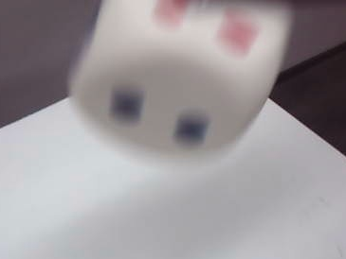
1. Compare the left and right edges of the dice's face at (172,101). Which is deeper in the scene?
Left.
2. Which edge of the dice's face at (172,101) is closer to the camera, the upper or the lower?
Upper.
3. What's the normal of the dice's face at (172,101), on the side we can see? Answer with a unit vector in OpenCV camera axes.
x=-0.17, y=0.74, z=-0.65
